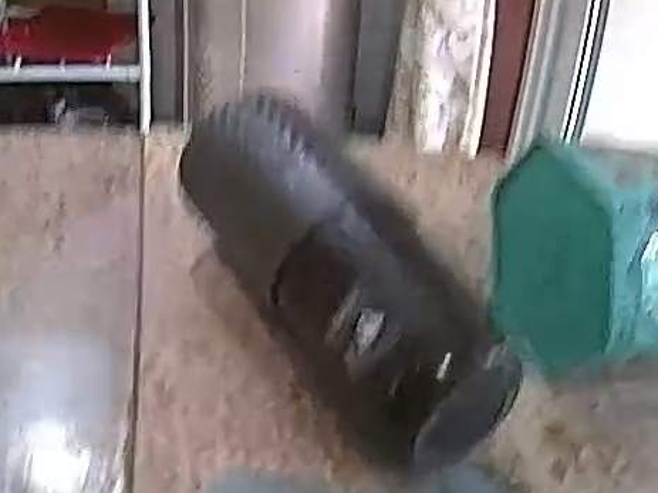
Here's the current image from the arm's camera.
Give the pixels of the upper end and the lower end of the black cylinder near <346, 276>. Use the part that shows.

<208, 109> and <468, 455>

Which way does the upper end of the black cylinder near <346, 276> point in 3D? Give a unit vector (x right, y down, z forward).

[-0.51, -0.64, 0.57]

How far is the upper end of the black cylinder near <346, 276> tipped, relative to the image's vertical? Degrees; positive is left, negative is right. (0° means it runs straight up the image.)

37

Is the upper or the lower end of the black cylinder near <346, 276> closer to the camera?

Lower.

